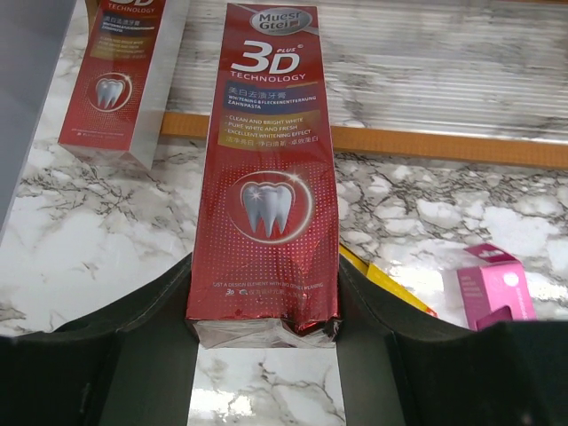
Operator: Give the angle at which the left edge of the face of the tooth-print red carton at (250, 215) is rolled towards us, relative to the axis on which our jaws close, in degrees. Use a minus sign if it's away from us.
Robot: 5
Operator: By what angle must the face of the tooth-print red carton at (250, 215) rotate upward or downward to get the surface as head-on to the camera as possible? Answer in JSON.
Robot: {"turn": "down", "degrees": 30}
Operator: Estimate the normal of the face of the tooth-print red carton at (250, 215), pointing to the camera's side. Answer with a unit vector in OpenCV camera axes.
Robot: [0.08, -0.51, -0.86]
